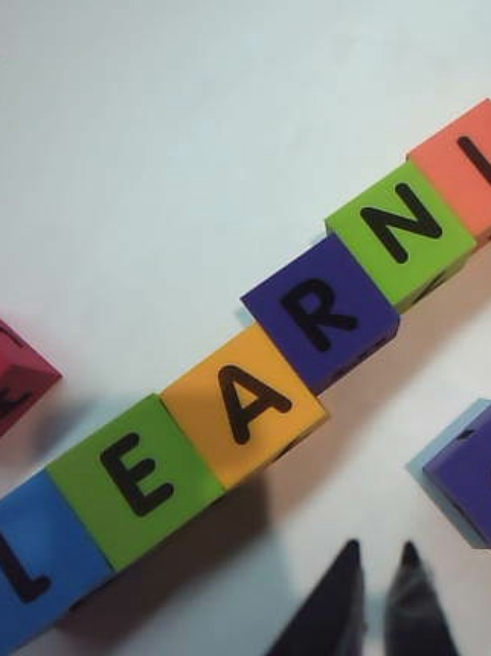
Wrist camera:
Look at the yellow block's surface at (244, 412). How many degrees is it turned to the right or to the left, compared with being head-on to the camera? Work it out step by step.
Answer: Normal (right, down, forward): [-0.15, -0.14, -0.98]
Result: Left by 8 degrees.
